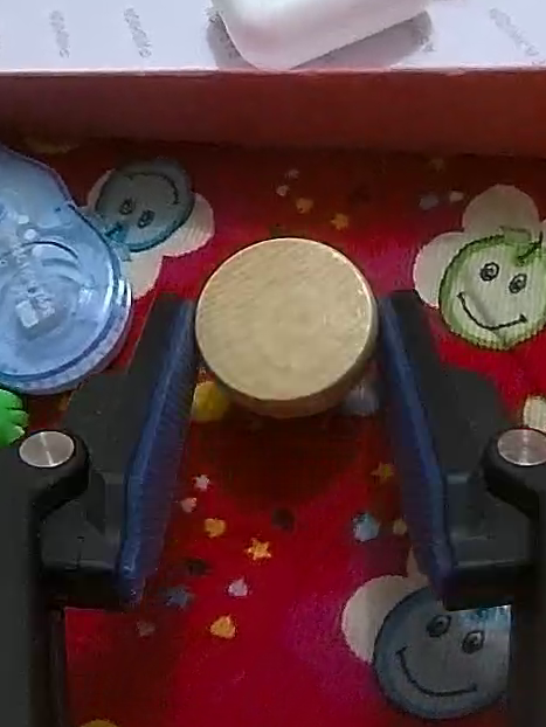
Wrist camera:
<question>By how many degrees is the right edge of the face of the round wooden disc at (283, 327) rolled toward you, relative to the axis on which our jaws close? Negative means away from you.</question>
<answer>7</answer>
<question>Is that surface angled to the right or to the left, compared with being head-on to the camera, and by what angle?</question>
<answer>to the left by 8°</answer>
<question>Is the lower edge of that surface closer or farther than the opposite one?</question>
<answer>closer</answer>
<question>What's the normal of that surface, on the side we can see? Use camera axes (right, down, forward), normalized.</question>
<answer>(-0.14, -0.33, -0.93)</answer>
